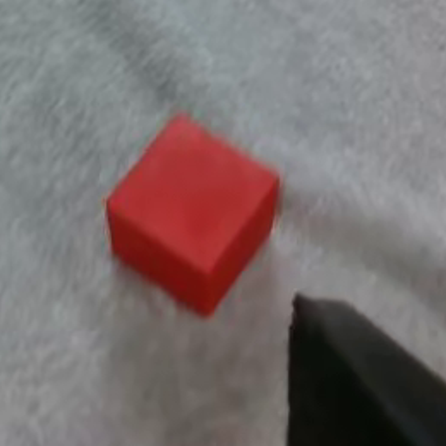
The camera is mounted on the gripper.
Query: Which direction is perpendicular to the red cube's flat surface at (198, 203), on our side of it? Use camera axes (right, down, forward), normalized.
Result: [0.02, -0.40, -0.92]
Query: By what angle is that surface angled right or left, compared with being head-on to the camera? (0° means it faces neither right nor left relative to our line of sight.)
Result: 0°.
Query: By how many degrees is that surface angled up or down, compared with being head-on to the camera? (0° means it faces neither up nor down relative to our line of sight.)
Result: Up by 25°.
